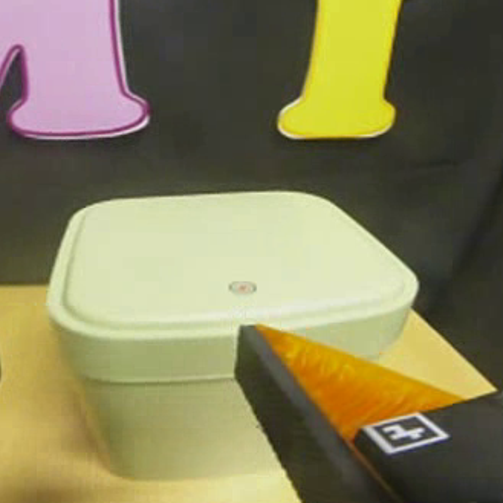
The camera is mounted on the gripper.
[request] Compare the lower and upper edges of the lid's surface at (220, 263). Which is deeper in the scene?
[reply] upper
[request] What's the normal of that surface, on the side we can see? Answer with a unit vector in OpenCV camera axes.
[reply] x=0.07, y=-0.86, z=-0.50
